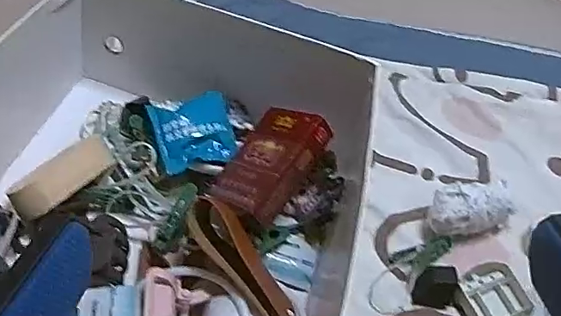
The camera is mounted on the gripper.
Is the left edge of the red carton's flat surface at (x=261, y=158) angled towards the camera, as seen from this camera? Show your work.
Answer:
Normal (right, down, forward): x=-0.48, y=-0.62, z=-0.62
Result: no
